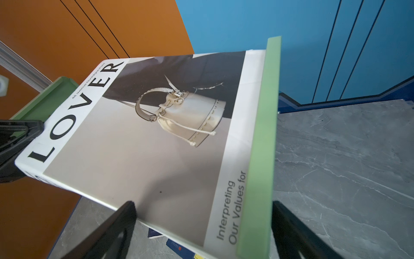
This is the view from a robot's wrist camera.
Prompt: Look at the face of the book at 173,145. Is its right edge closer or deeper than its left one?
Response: Closer

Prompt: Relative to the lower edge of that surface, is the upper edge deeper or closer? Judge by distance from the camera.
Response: Deeper

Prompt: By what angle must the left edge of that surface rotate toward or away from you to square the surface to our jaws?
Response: Turn it 15° toward me

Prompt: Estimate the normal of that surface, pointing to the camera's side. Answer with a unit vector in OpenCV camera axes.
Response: (-0.23, -0.53, -0.82)

